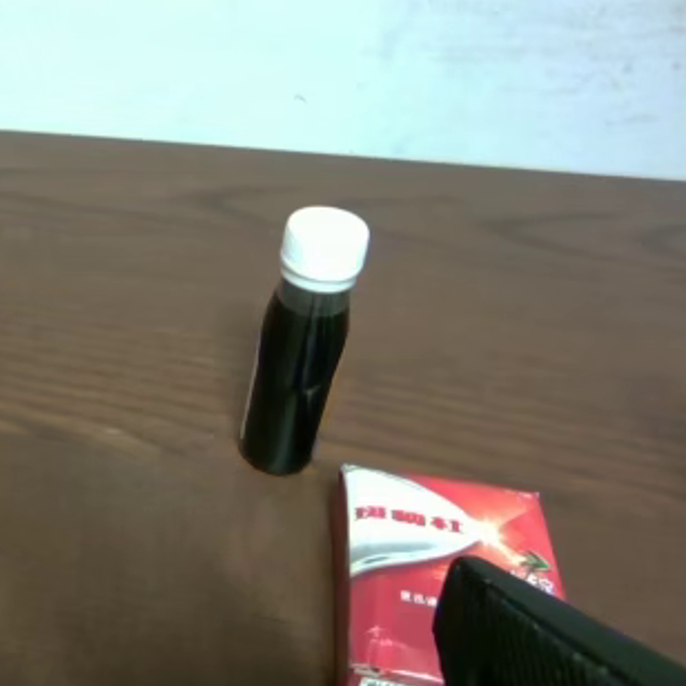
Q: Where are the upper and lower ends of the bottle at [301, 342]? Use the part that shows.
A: [336, 209] and [267, 472]
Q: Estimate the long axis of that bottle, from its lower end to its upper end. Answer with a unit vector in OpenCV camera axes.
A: (0.23, -0.79, -0.57)
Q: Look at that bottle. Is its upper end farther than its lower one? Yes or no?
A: No
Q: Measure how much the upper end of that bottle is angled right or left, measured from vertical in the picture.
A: Right by 15 deg
